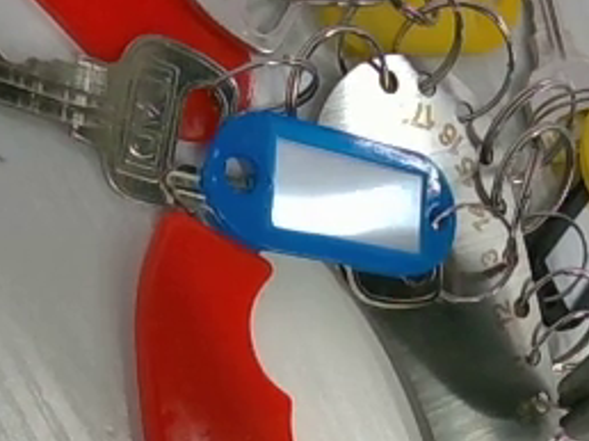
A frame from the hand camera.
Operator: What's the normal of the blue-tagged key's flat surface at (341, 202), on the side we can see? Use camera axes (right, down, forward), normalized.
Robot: (0.44, -0.11, -0.89)
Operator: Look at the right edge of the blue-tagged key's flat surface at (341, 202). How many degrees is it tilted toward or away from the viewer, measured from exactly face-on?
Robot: 29 degrees away.
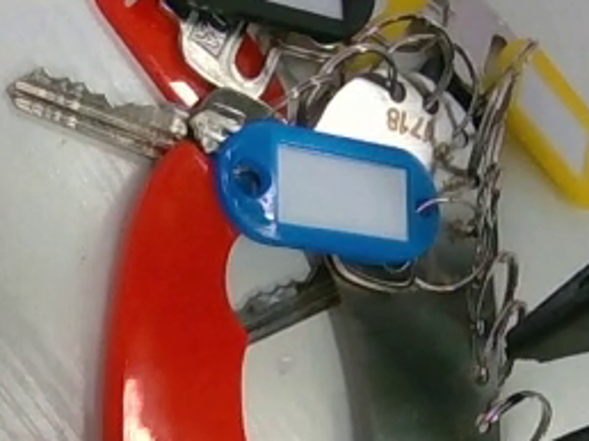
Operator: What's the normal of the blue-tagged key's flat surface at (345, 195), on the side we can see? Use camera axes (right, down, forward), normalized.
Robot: (0.53, -0.20, -0.82)
